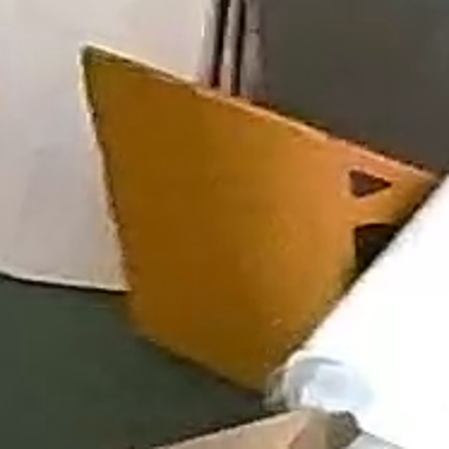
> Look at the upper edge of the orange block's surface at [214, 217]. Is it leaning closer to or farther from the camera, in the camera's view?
Closer
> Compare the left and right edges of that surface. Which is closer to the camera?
Right
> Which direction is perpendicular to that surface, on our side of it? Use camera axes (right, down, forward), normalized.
[-0.54, 0.56, -0.63]
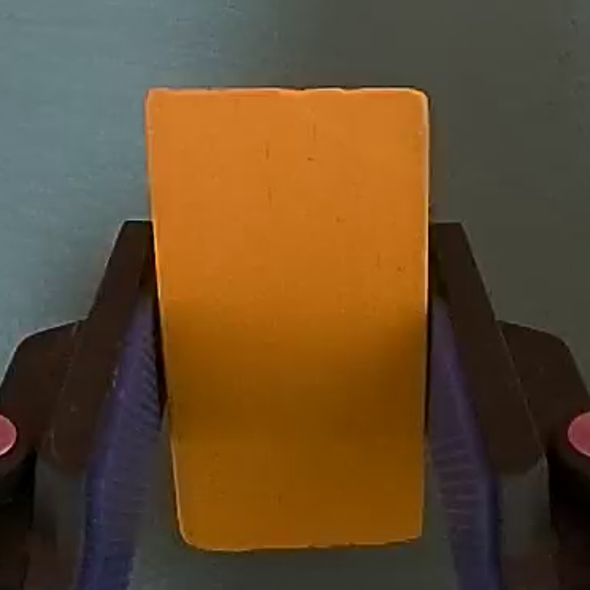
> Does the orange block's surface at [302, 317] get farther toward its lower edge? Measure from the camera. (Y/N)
Y
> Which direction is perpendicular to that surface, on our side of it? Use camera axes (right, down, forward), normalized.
[0.00, 0.41, -0.91]
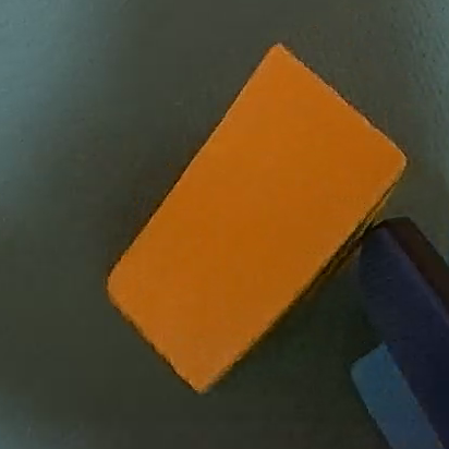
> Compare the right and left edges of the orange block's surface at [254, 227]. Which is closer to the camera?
Right
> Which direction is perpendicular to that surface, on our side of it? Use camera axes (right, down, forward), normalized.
[-0.57, 0.02, -0.82]
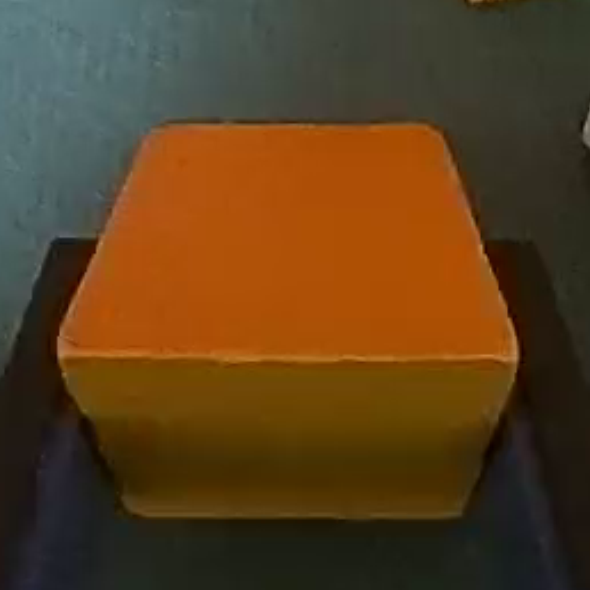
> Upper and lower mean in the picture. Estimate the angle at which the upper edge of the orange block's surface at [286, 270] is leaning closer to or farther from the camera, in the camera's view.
Farther by 60°
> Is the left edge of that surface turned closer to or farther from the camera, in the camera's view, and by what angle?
0°
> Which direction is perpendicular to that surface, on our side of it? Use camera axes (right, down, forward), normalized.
[0.00, -0.86, -0.51]
